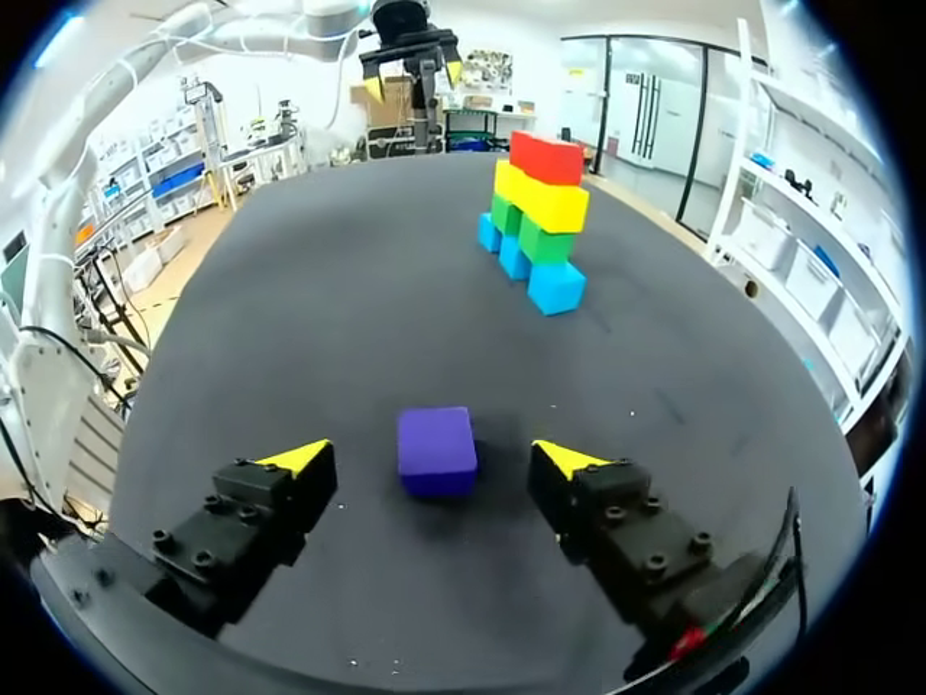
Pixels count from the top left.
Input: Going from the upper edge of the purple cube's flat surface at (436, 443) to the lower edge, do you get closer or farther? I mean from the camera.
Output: Closer.
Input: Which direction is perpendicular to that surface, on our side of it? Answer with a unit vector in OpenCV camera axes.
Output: (0.04, -0.68, -0.73)
